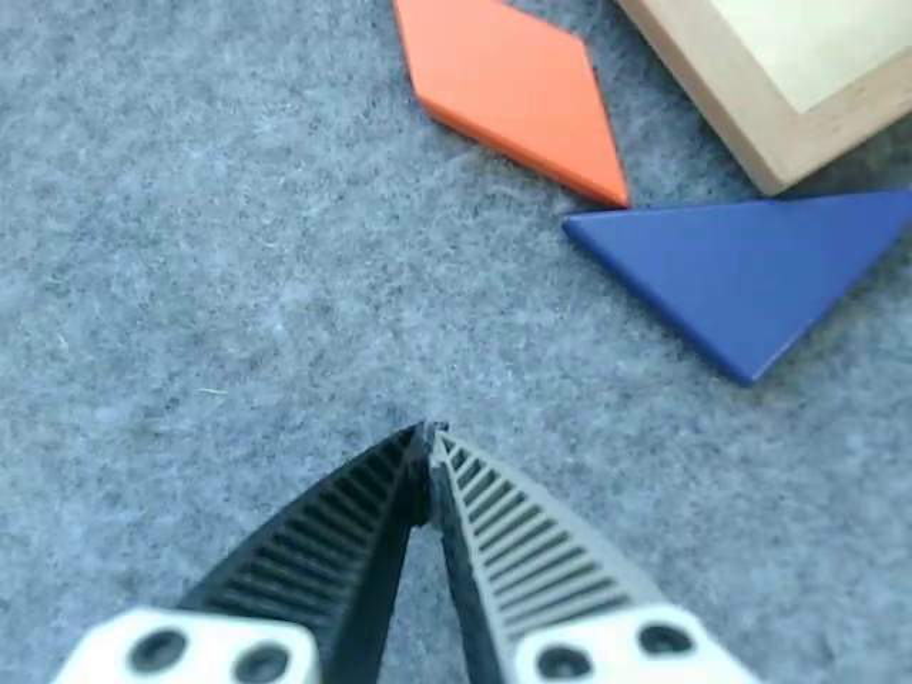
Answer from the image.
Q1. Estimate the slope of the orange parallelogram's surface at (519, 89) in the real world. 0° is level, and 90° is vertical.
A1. 1 degree

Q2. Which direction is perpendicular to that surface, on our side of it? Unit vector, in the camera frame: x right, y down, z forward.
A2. [-0.18, -0.06, -0.98]

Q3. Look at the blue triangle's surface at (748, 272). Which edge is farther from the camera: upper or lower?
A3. upper

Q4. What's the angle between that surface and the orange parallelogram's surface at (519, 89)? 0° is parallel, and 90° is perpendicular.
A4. 1 degree

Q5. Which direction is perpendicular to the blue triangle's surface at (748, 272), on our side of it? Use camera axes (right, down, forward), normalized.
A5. [-0.18, -0.07, -0.98]

